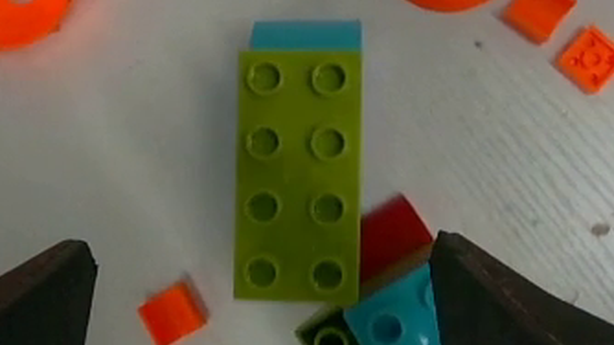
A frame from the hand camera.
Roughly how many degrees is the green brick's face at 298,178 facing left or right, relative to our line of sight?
left by 3°
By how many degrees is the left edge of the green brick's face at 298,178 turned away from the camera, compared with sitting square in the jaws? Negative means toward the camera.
4
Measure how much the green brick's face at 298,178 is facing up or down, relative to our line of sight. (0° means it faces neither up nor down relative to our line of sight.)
up by 1°
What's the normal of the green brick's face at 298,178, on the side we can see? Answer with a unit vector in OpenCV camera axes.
x=-0.05, y=-0.03, z=-1.00
